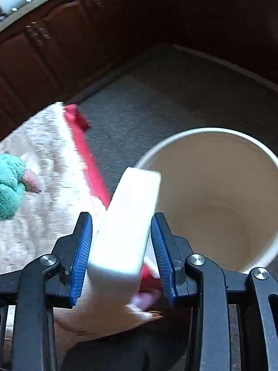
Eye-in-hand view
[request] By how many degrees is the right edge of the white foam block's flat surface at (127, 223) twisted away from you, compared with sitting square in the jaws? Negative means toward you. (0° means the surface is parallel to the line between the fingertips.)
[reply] 1
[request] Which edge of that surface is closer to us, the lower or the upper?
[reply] the lower edge
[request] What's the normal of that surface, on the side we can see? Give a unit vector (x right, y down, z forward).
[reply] [0.09, -0.64, -0.76]
